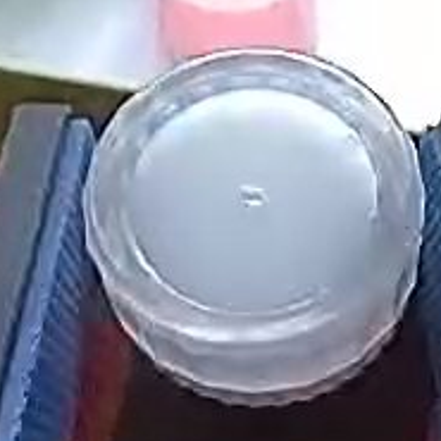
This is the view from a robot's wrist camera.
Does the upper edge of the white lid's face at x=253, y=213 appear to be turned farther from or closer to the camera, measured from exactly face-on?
Farther
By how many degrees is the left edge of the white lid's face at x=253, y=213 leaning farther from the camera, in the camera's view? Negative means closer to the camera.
7
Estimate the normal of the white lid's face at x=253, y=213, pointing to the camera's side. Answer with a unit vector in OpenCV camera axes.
[-0.14, -0.17, -0.98]
